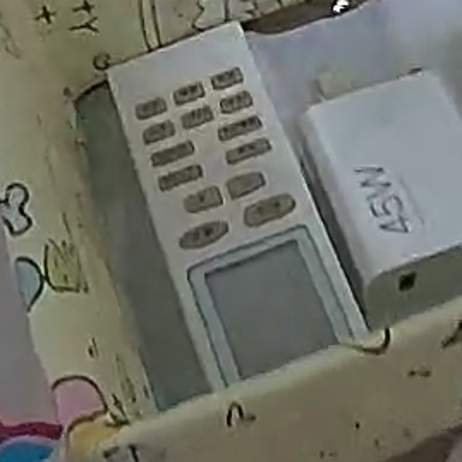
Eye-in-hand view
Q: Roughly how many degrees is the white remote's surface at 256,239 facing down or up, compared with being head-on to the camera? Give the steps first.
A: Normal (right, down, forward): (-0.19, -0.39, -0.90)
Result: 23° up
